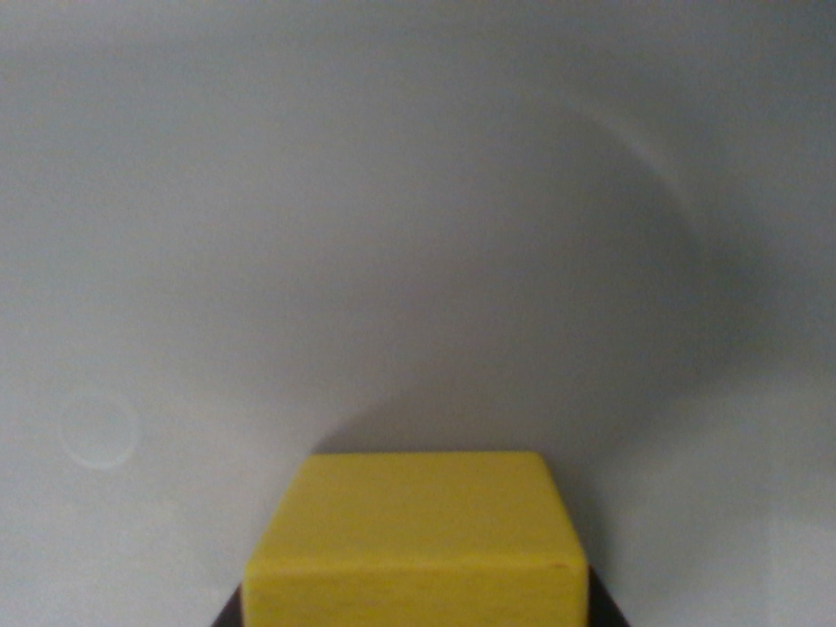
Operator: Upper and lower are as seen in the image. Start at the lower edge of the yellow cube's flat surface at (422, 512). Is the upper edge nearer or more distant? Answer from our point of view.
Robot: More distant.
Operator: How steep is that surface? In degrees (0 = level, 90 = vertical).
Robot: 89°.
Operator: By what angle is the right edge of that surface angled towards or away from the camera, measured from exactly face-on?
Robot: Towards by 2°.
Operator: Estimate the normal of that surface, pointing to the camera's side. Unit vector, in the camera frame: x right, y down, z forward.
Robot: [-0.01, -0.99, -0.14]
